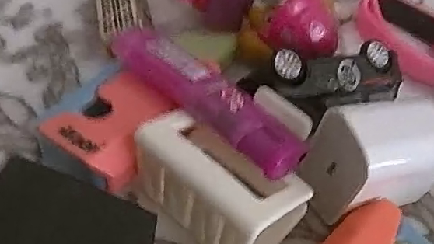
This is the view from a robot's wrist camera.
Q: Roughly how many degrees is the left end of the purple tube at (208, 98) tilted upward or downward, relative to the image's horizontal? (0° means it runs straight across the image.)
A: Up by 38°.
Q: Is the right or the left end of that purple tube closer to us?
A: Right.
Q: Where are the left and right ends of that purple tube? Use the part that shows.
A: (117, 33) and (294, 169)
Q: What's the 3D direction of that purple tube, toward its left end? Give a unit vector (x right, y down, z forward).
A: [-0.67, -0.55, 0.49]
